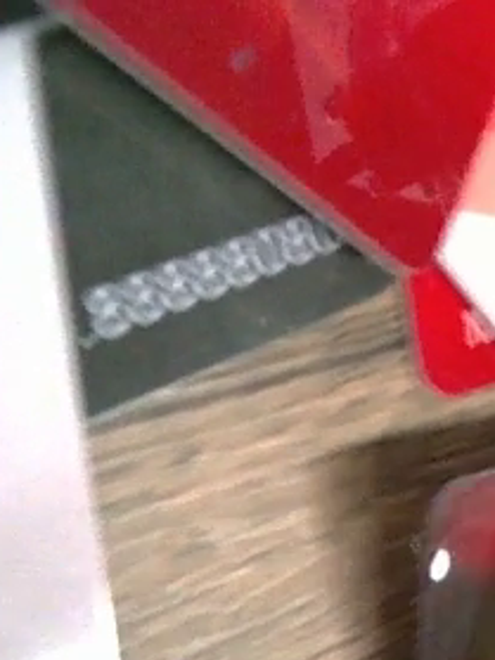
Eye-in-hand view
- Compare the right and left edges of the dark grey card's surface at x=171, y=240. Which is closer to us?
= Left
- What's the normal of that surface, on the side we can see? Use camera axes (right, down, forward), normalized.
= [0.55, 0.00, -0.84]
